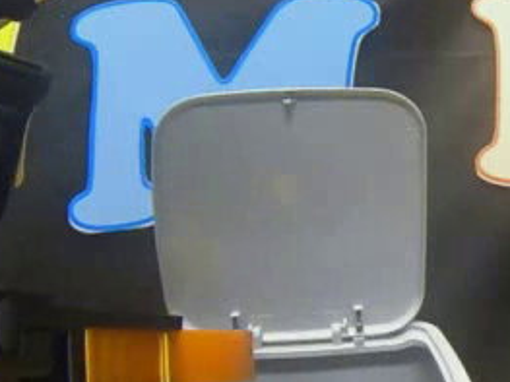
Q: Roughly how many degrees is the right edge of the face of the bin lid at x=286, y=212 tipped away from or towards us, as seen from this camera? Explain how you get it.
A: Normal (right, down, forward): [-0.05, 0.10, -0.99]
Result: 0 degrees
